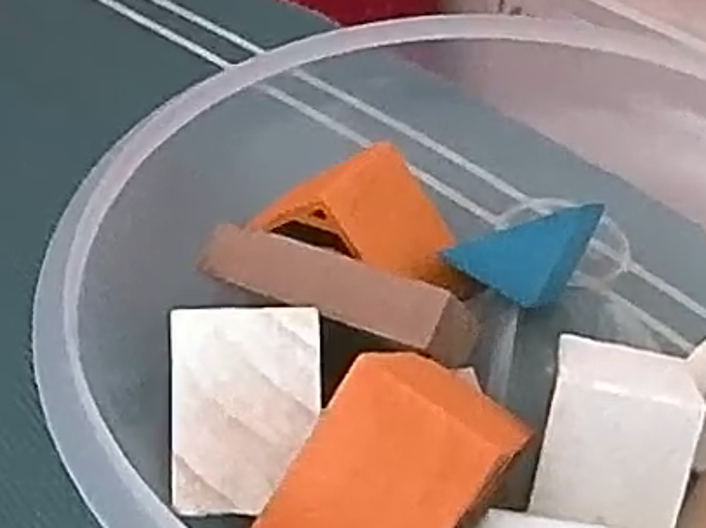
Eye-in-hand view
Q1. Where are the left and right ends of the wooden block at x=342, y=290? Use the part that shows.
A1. x=205, y=244 and x=478, y=337

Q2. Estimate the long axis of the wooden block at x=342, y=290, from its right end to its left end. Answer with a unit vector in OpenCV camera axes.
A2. x=-0.86, y=-0.28, z=0.43

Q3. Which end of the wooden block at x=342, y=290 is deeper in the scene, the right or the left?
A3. Left.

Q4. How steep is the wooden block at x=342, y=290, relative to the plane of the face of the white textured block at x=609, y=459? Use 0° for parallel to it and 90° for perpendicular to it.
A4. 17°.

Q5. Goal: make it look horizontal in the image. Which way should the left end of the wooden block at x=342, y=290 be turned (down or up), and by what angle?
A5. Turn it down by 19°.

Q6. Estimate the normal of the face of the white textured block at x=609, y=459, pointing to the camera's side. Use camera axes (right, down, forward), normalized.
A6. x=-0.18, y=0.11, z=-0.98

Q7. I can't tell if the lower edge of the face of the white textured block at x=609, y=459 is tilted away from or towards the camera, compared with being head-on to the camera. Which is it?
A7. Away.

